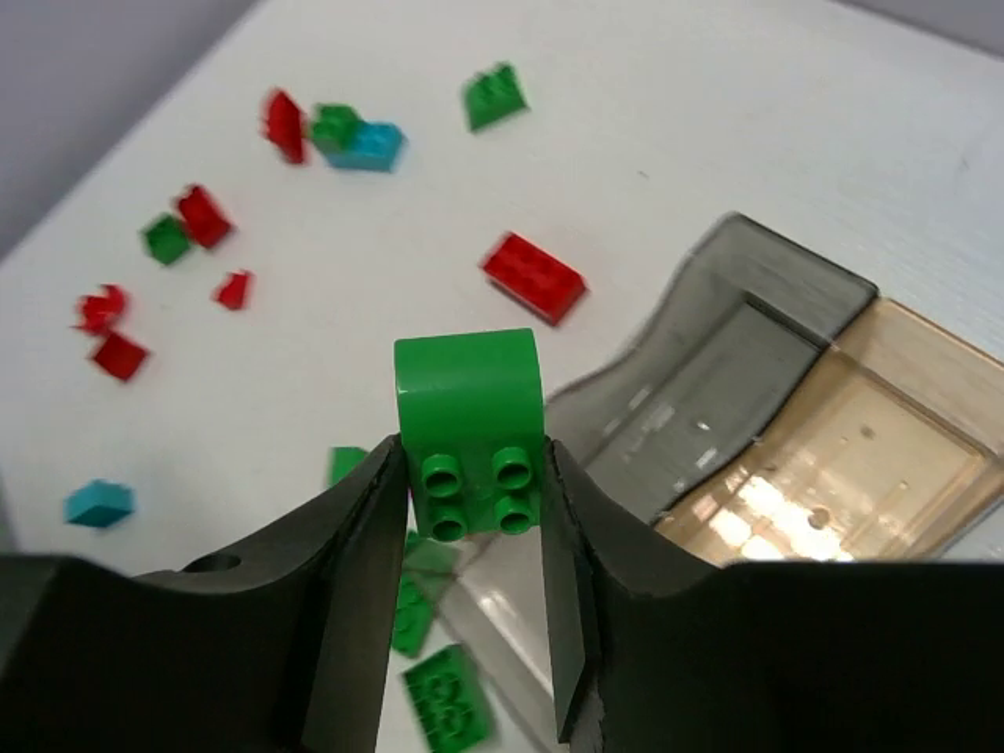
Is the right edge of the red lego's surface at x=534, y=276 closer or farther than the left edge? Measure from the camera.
closer

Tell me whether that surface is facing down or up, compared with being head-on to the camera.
up

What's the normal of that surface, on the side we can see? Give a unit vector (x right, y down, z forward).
x=-0.37, y=-0.30, z=-0.88

